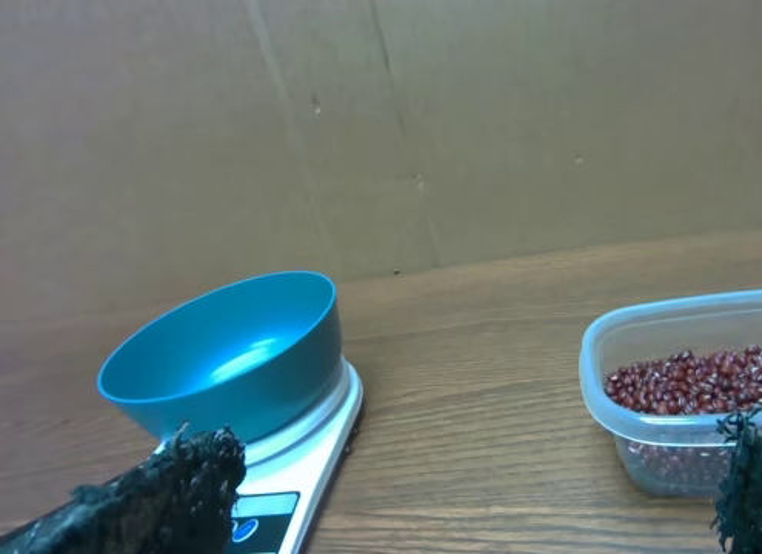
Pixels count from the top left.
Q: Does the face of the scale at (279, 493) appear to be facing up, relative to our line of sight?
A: yes
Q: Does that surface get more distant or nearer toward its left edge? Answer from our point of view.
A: more distant
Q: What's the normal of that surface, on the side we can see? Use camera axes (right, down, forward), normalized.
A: [-0.28, -0.84, -0.46]
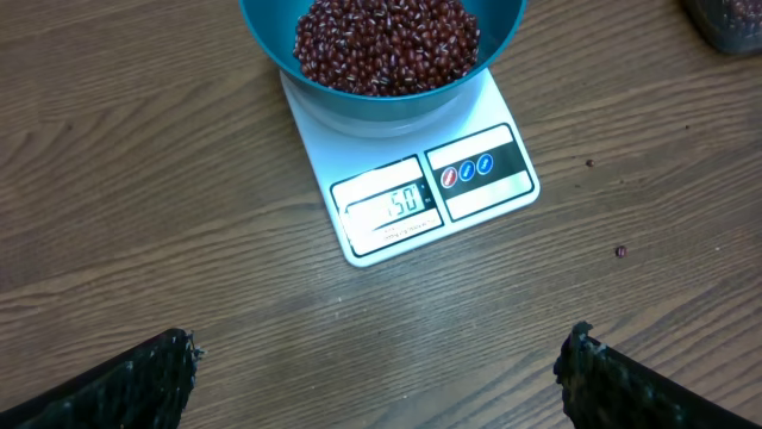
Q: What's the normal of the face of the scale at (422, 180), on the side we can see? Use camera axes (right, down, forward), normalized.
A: [0.04, -0.13, -0.99]
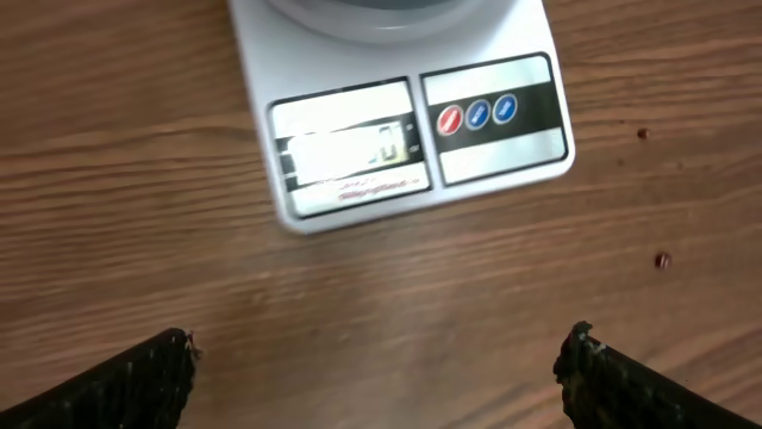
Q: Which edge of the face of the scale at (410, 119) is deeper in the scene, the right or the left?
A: right
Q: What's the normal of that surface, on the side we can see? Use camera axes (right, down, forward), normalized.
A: [0.12, -0.01, -0.99]
